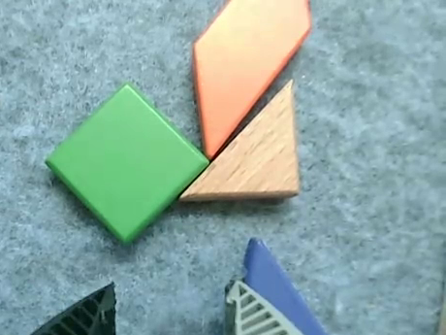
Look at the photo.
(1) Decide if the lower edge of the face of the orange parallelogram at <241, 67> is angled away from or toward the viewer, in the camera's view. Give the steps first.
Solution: Normal (right, down, forward): (0.13, -0.20, -0.97)
Result: Toward.
